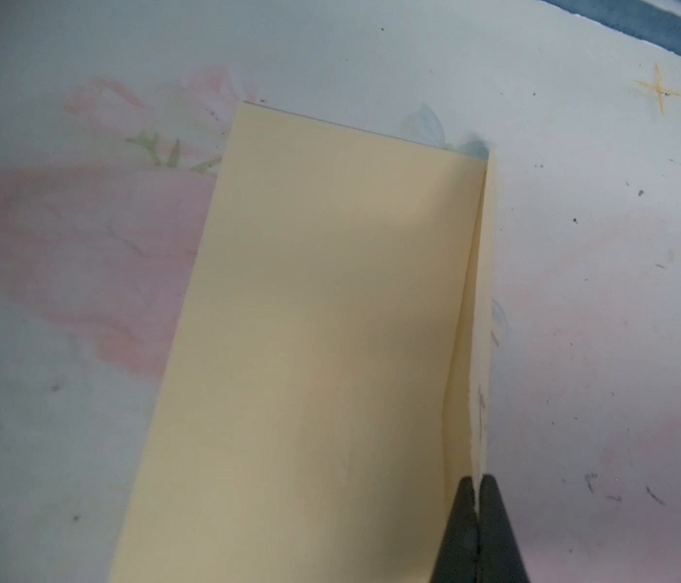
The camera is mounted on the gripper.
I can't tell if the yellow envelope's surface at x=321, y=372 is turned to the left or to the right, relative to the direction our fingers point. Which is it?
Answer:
Right.
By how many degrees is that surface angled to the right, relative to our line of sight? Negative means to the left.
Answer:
-10
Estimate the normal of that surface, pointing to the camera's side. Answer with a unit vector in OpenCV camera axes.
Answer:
x=-0.13, y=-0.29, z=-0.95
